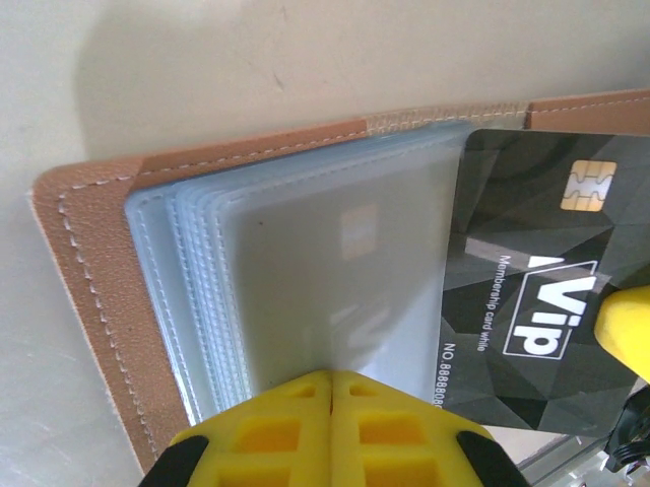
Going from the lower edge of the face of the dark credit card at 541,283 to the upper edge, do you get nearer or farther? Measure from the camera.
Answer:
Nearer.
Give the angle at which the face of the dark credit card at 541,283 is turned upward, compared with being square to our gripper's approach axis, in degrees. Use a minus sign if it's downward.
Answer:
0
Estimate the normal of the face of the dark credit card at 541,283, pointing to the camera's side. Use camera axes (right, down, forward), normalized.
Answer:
[-0.10, 0.43, -0.90]
